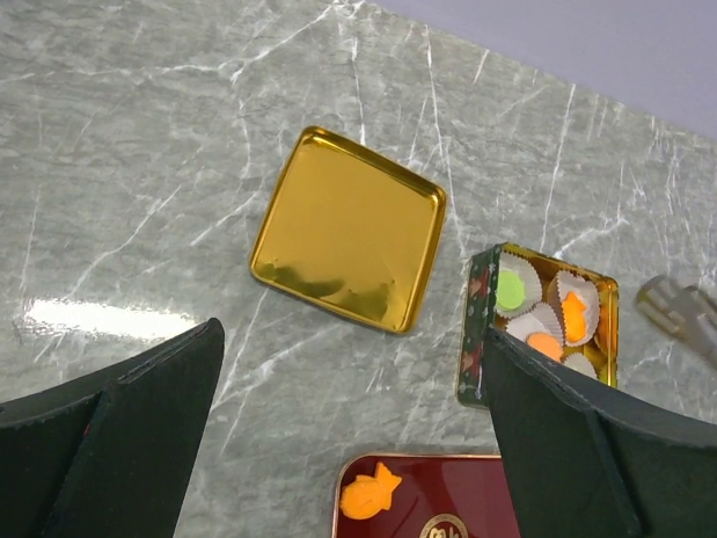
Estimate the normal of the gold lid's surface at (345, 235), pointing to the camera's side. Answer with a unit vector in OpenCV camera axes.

(0.34, -0.23, -0.91)

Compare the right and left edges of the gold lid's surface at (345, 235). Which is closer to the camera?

left

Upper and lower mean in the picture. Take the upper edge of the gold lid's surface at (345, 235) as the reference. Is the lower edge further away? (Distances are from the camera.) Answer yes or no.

no

